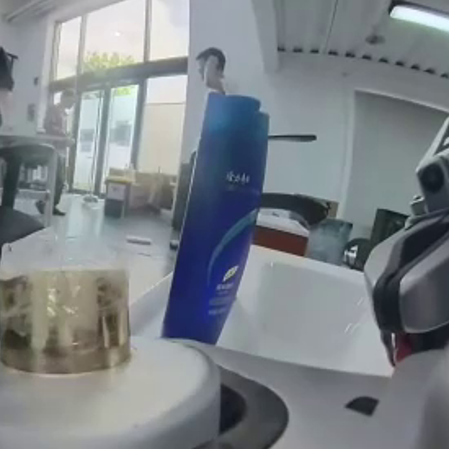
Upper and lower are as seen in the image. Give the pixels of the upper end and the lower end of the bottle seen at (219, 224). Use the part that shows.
(239, 96) and (183, 344)
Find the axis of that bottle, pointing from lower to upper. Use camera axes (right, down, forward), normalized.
x=0.22, y=-0.97, z=-0.14
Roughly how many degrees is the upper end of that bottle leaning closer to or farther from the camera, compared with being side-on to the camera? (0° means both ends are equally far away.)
10° closer to the camera.
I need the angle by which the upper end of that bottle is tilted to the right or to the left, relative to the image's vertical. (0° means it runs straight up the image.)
13° to the right.
